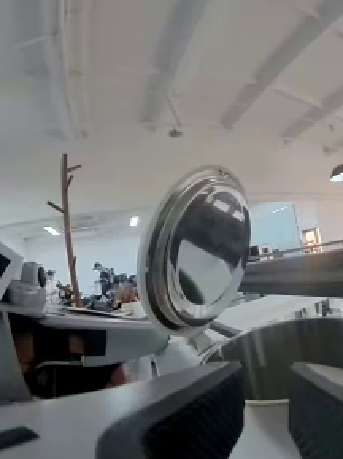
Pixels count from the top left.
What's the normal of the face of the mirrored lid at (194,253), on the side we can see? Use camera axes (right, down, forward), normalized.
[0.69, 0.17, -0.70]
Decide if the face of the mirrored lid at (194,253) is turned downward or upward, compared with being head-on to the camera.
Down.
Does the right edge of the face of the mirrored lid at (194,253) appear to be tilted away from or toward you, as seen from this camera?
Away.
